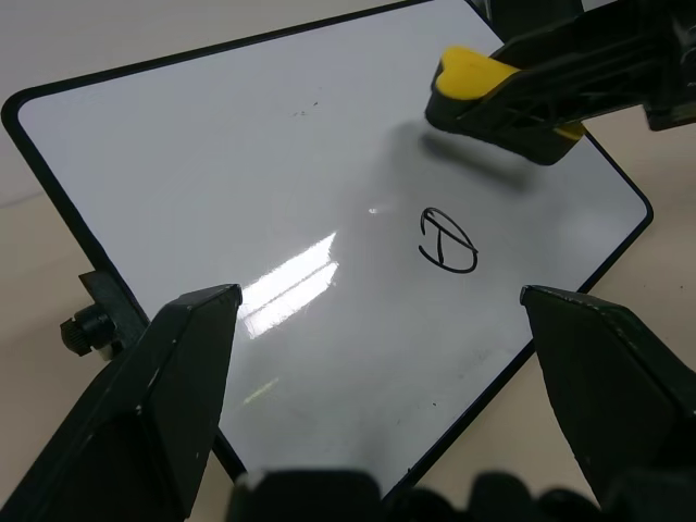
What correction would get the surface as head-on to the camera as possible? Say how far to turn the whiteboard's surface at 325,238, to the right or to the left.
turn it 19° to the left

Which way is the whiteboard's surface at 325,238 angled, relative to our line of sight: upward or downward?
upward

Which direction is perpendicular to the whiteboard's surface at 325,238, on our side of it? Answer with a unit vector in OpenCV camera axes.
(0.33, -0.40, -0.85)

